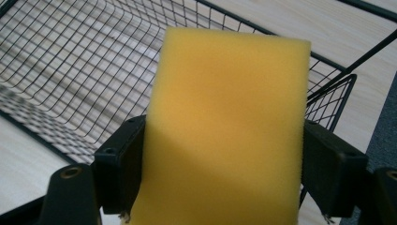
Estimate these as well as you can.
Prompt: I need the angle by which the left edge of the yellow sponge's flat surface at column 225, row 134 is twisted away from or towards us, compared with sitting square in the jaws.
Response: 4° away

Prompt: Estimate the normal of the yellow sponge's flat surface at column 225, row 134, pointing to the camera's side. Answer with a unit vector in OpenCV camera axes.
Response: [-0.07, -0.14, -0.99]

